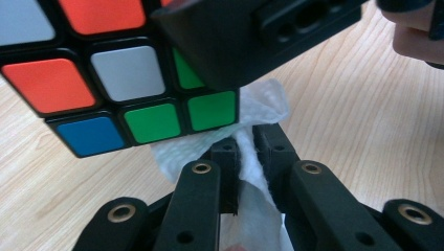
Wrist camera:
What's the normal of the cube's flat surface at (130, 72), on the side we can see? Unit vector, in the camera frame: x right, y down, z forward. x=0.26, y=0.70, z=-0.66
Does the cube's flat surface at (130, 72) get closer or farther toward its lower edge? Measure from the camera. farther
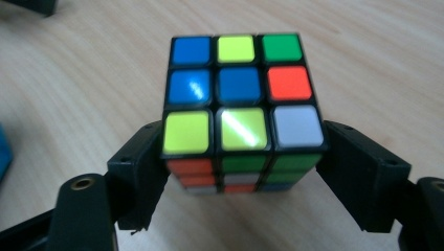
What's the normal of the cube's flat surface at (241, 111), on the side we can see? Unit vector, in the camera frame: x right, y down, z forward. x=0.00, y=-0.47, z=-0.88
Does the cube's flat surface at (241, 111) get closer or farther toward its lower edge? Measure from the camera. closer
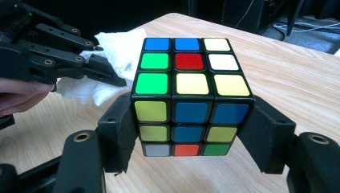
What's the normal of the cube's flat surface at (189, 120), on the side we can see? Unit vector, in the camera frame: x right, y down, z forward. x=0.01, y=0.68, z=-0.74
